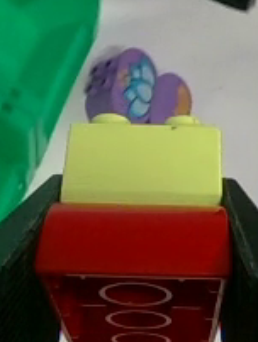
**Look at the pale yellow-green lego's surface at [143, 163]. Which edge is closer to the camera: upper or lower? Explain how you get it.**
Normal (right, down, forward): x=-0.04, y=-0.42, z=-0.91
Result: Lower.

